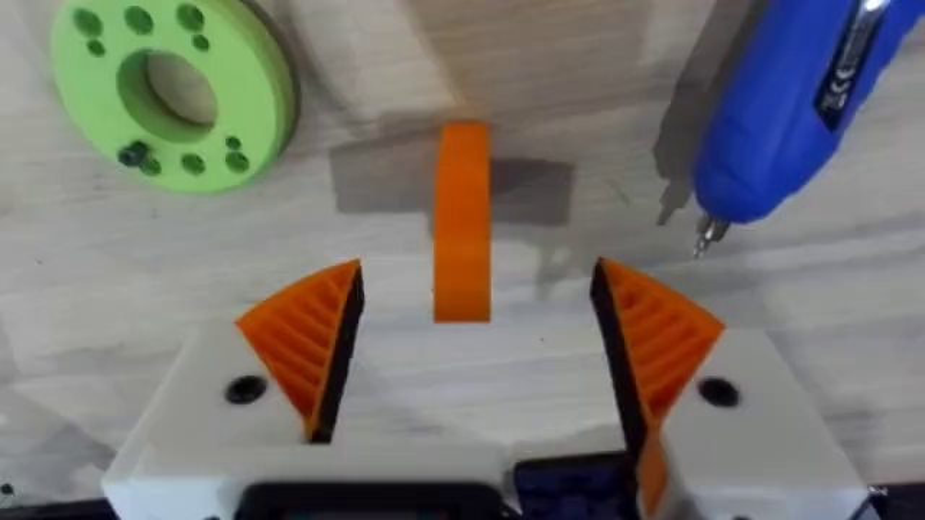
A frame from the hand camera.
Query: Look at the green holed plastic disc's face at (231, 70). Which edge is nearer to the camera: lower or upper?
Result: The upper edge
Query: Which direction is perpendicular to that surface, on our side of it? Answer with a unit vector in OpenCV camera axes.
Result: x=-0.03, y=0.57, z=-0.82
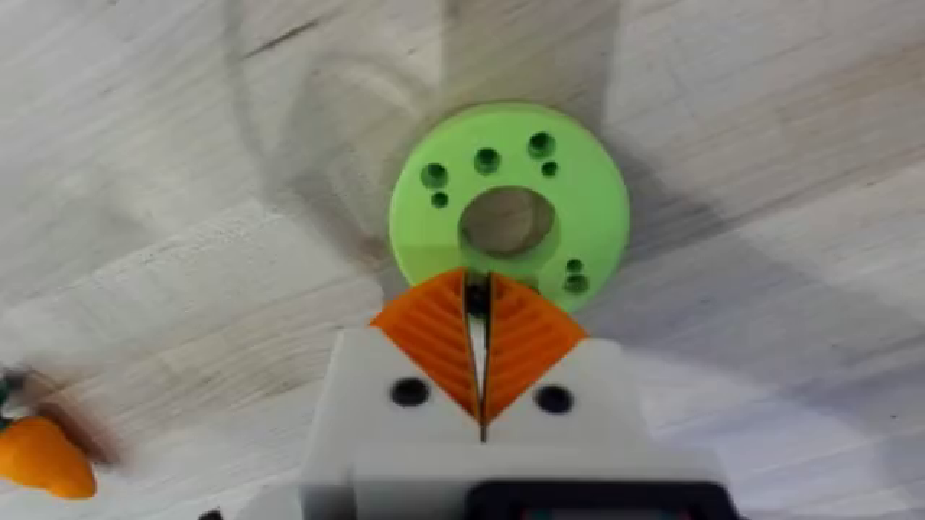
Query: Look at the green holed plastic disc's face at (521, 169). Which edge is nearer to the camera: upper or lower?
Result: The upper edge
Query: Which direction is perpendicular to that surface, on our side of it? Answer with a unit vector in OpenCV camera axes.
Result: x=-0.03, y=0.47, z=-0.88
